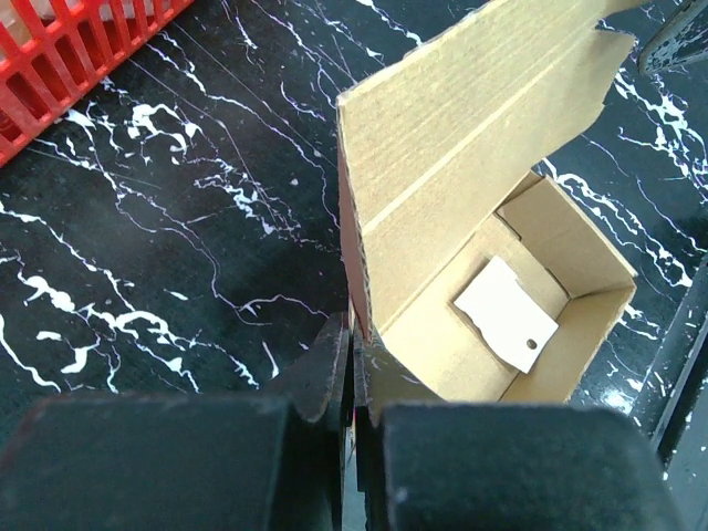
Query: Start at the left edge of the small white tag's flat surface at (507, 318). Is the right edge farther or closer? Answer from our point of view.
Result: farther
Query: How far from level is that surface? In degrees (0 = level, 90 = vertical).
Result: 1°
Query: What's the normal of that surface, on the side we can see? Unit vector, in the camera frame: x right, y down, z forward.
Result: x=0.23, y=-0.23, z=-0.95
